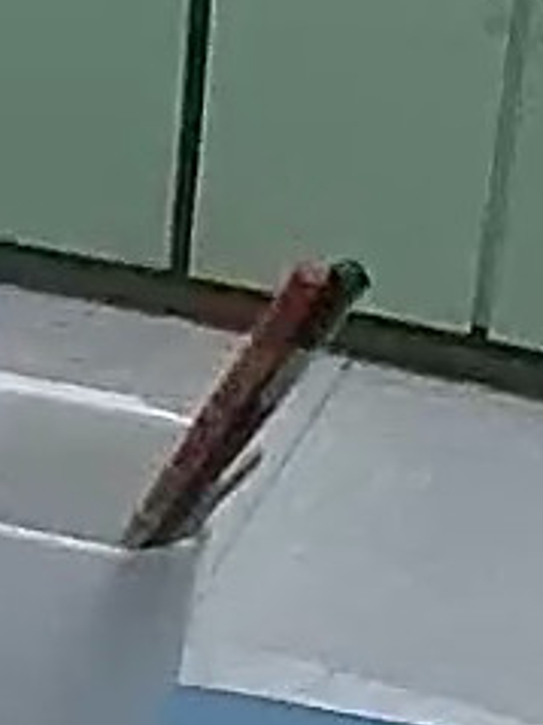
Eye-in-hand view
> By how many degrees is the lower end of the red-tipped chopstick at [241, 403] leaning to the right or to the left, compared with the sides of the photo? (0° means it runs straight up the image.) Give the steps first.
Ends: lower [136, 552]; upper [344, 254]
Result: 35 deg left
